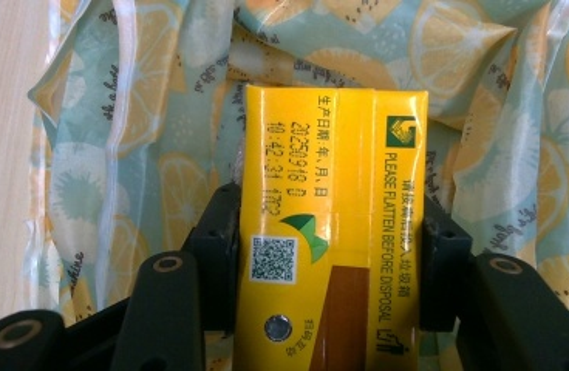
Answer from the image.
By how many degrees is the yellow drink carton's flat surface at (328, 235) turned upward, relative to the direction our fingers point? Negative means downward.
19
